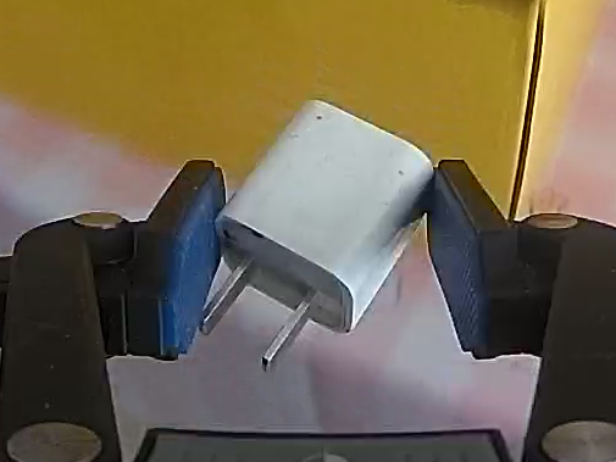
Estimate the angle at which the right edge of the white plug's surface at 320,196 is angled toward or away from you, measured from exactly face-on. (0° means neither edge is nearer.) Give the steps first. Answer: Normal (right, down, forward): (-0.01, -0.46, -0.89)
Result: 0°
